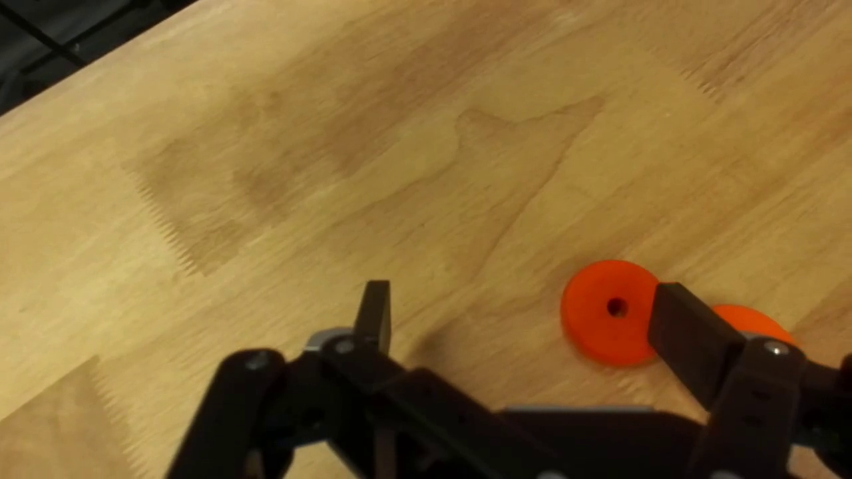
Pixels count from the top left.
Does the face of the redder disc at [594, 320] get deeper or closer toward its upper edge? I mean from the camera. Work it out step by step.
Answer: Normal (right, down, forward): x=-0.10, y=-0.41, z=-0.91
Result: deeper
